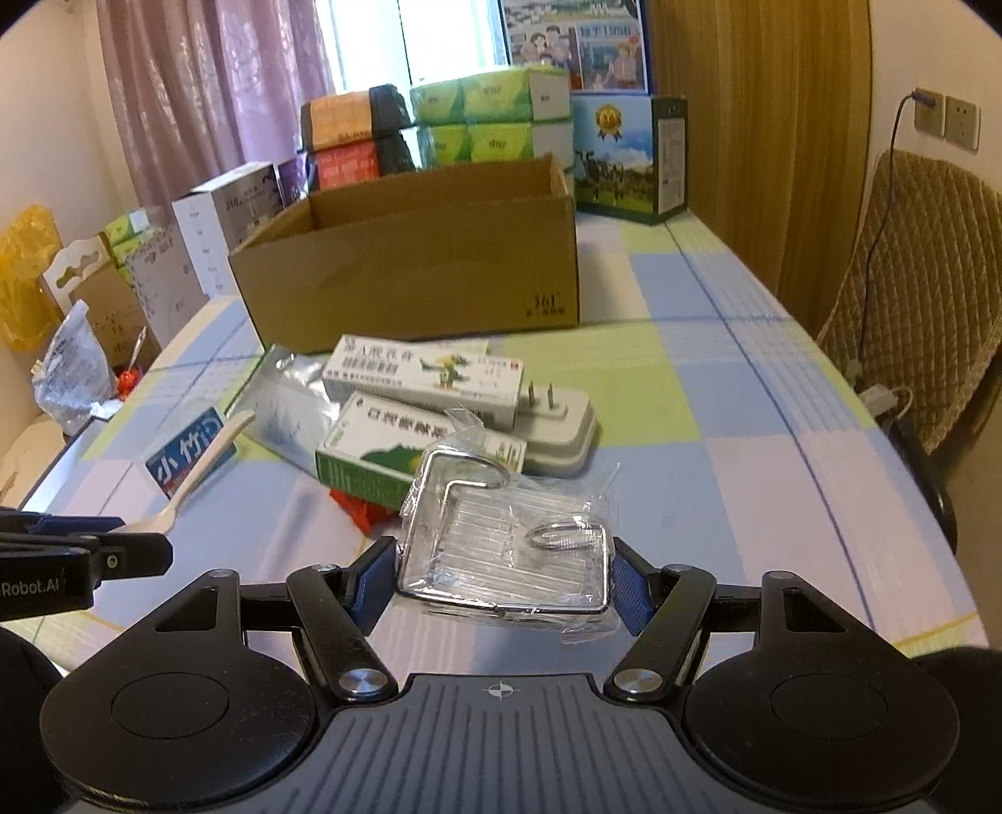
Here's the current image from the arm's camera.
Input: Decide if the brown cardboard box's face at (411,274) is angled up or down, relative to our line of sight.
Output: down
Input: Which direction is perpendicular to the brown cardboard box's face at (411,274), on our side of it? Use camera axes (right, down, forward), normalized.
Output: [-0.02, 0.66, -0.75]
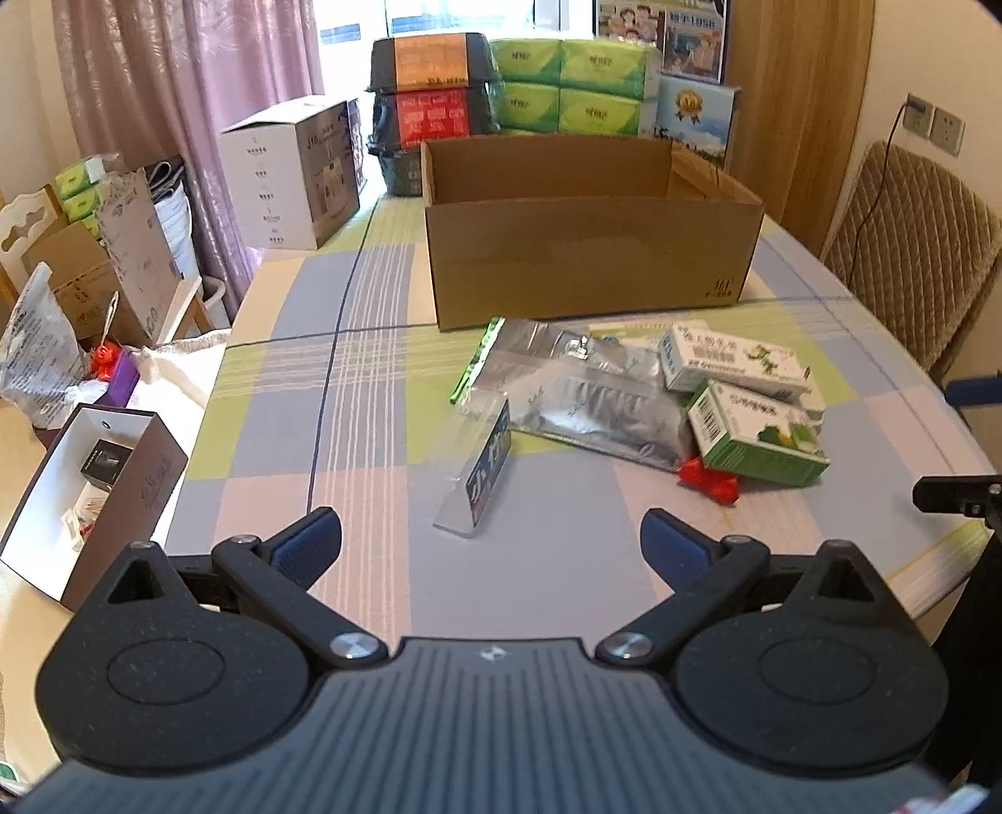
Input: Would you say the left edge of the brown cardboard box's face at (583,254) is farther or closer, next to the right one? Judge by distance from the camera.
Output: closer
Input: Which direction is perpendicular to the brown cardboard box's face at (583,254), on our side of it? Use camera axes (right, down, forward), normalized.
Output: [0.17, 0.74, -0.65]
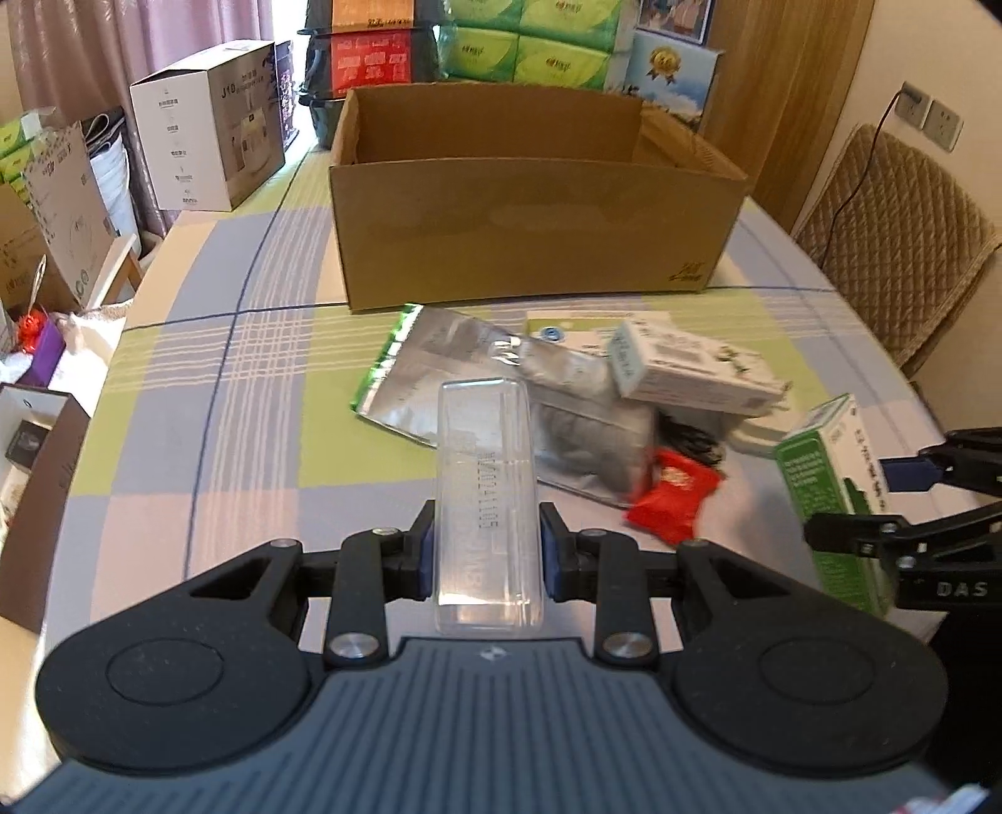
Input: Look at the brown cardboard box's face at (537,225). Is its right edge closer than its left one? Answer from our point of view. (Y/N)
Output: N
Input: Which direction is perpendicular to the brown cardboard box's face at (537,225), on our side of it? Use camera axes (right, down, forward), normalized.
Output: [0.21, 0.81, -0.55]
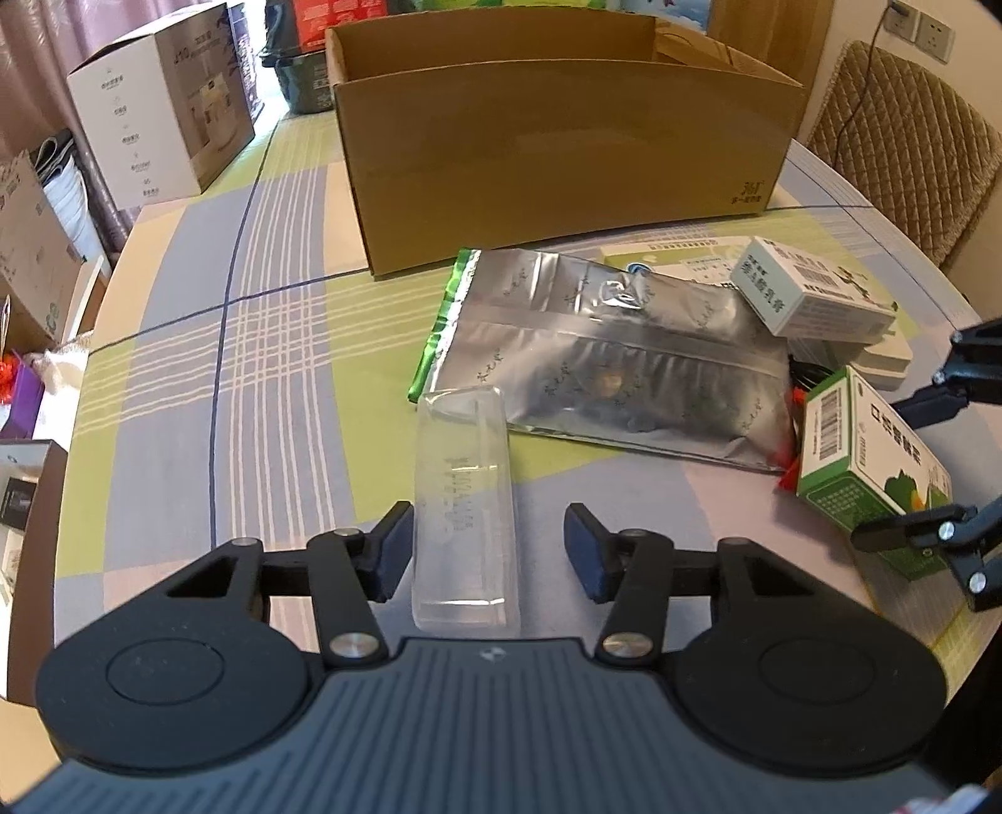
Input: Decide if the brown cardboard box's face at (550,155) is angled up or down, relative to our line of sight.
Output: down
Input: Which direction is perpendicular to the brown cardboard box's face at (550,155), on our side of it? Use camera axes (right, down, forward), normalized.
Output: [0.33, 0.81, -0.49]
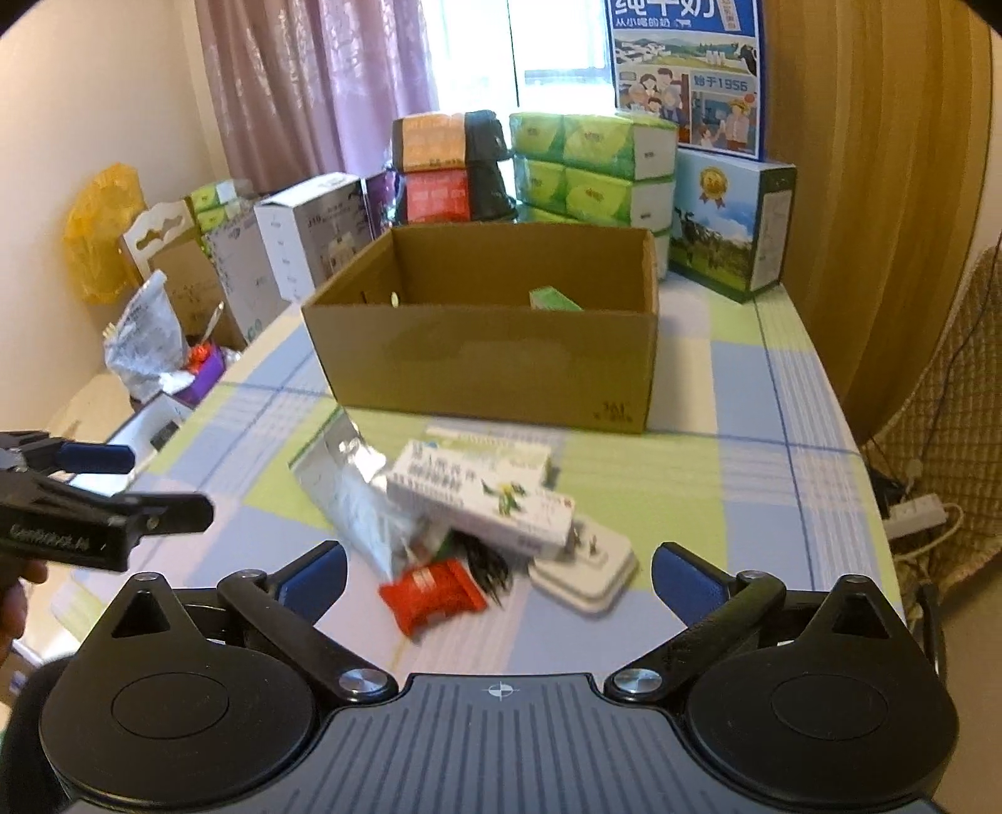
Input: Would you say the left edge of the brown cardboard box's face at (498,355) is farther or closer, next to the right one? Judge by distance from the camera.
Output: farther
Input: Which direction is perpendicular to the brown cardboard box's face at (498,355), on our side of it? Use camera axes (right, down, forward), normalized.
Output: [-0.23, 0.67, -0.71]
